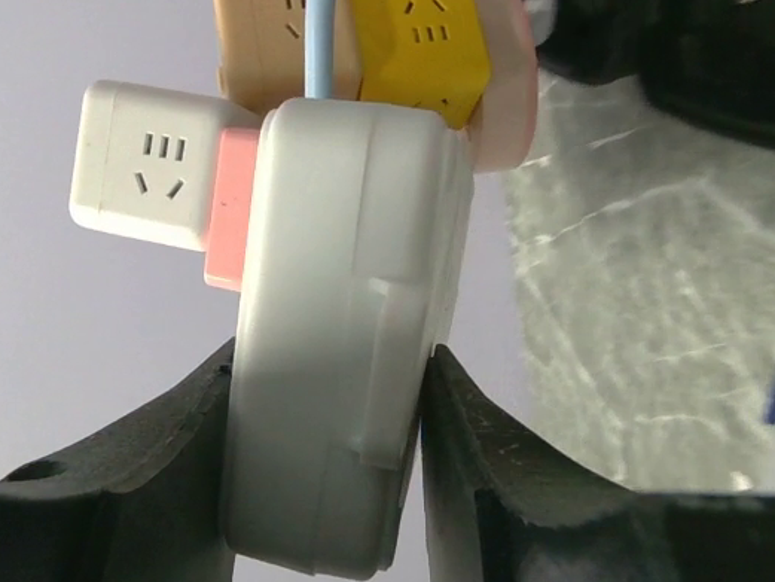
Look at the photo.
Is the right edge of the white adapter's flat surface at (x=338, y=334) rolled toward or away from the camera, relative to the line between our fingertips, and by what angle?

5 degrees toward

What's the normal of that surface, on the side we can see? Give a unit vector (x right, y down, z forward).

[-0.05, 0.06, -1.00]

